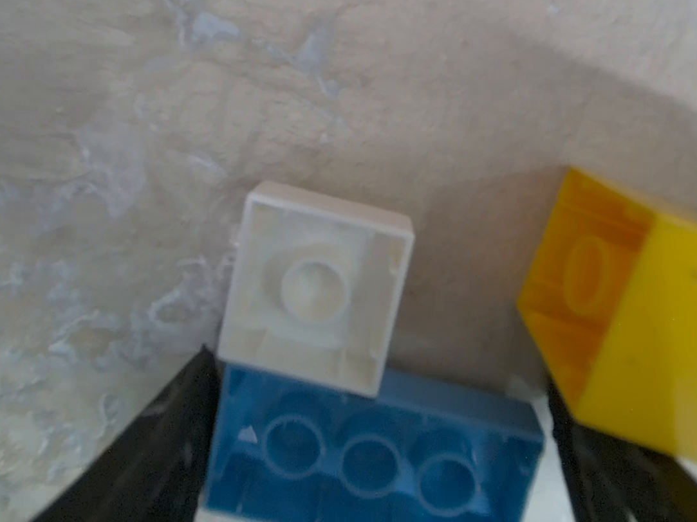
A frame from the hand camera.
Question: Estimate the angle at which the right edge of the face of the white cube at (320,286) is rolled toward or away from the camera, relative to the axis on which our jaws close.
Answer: away by 2°

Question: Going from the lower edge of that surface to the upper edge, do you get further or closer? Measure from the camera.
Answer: closer

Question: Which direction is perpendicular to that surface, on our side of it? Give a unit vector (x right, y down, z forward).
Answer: [-0.02, 0.41, -0.91]

